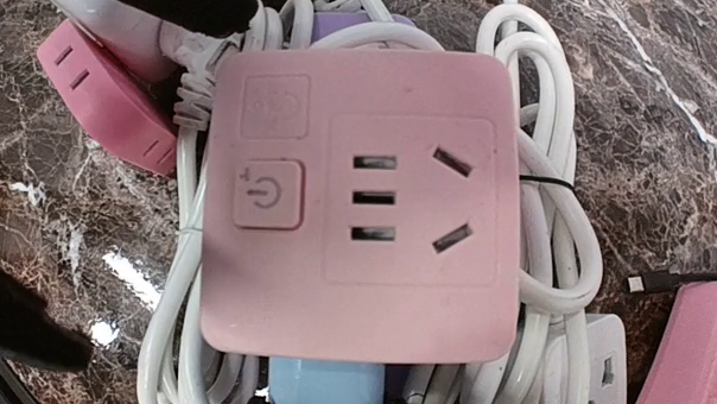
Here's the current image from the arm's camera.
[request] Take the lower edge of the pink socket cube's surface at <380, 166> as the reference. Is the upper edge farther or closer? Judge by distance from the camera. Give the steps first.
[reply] Normal (right, down, forward): [-0.01, -0.13, -0.99]
Result: farther
